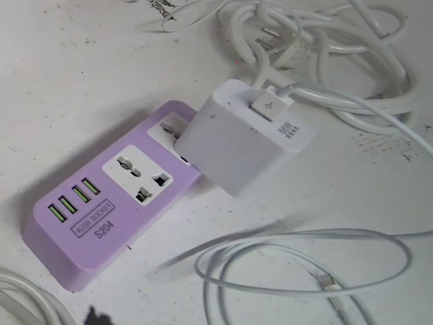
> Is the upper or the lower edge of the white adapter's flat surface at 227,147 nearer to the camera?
the upper edge
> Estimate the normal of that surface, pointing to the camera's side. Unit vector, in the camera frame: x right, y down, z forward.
x=-0.47, y=0.48, z=-0.74
